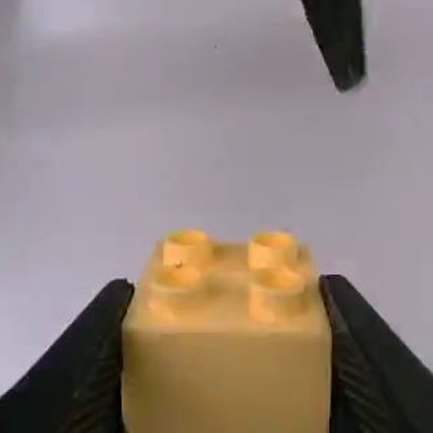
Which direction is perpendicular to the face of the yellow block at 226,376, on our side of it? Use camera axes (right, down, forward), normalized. (-0.06, 0.36, -0.93)
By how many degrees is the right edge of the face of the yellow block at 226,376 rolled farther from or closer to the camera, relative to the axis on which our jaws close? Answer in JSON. {"direction": "closer", "degrees": 2}
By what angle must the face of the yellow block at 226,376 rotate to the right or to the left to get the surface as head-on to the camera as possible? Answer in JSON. {"turn": "right", "degrees": 3}
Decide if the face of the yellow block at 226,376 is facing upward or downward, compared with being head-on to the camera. Down
